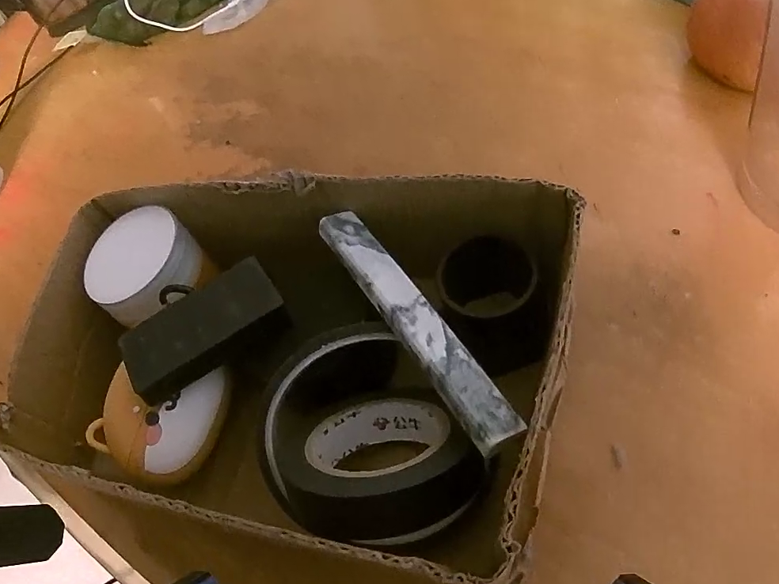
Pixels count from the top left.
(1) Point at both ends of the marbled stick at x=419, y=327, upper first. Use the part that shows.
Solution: x=327, y=214 and x=509, y=443
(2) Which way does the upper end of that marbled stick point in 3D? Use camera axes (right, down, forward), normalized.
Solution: x=-0.50, y=-0.63, z=0.59
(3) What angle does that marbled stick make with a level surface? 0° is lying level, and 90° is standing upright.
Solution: 1°.
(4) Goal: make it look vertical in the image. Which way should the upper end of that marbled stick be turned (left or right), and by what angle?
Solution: Turn it 39° right.
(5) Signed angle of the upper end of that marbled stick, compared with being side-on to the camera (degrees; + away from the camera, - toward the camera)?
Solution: 34
